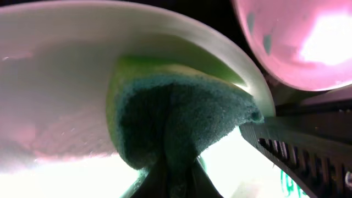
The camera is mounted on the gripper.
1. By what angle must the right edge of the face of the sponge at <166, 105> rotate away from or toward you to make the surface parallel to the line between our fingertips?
turn it 3° toward me
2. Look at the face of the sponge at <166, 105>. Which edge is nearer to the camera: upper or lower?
upper
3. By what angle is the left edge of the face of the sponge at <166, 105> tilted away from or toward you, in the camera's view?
0°
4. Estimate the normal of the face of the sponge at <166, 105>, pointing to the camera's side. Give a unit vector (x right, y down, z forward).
[0.05, 0.34, -0.94]
